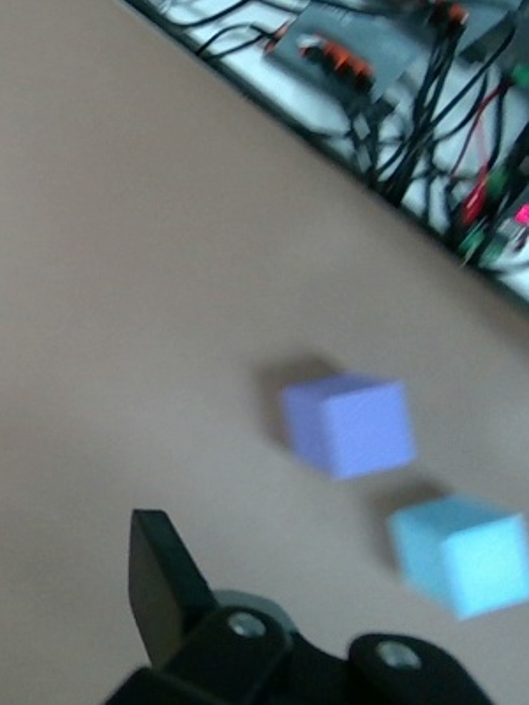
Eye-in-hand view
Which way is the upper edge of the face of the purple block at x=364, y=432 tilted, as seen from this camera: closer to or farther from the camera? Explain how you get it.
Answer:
Normal (right, down, forward): x=0.45, y=0.08, z=-0.89
Result: Closer.
